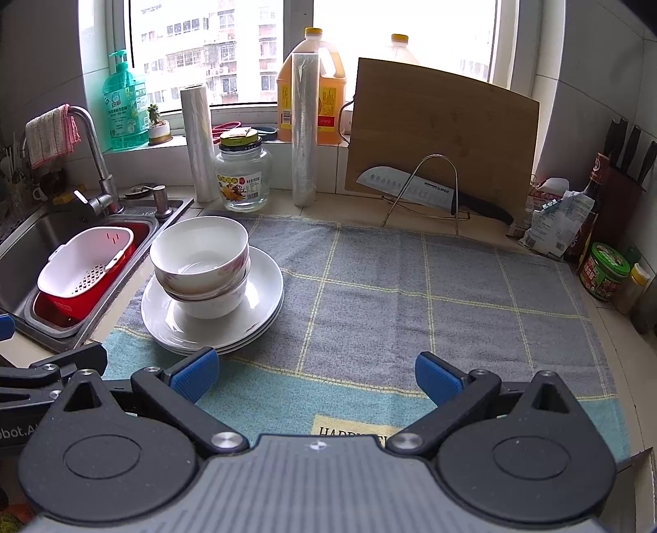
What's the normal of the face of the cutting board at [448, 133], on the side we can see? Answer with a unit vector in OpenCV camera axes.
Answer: [-0.13, 0.36, -0.92]
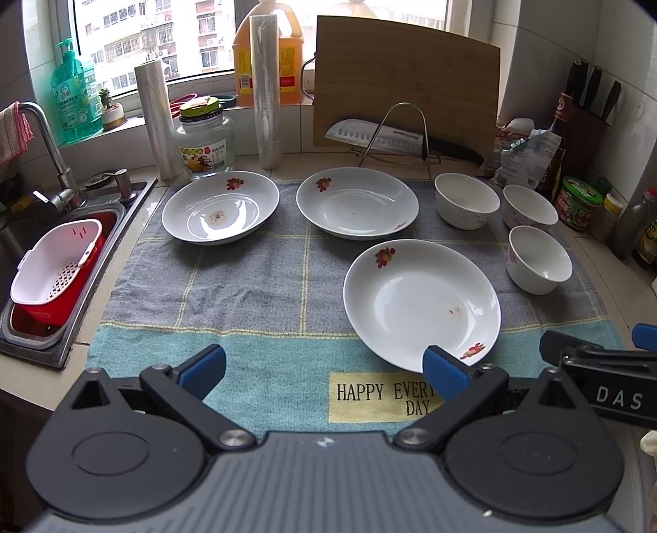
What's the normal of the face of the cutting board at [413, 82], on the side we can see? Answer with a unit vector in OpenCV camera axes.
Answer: [0.04, 0.46, -0.89]
